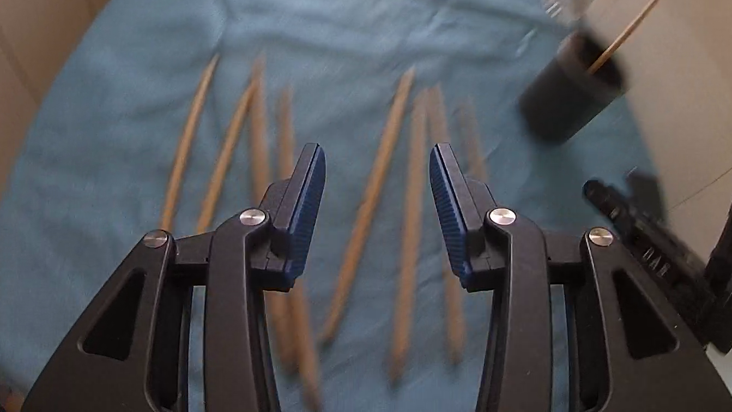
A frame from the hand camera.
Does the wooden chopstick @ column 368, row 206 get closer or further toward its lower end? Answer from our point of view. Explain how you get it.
Ends: lower column 324, row 342; upper column 409, row 66
Axis, upper to lower (right, down, forward): (-0.27, 0.89, -0.36)
Result: Closer.
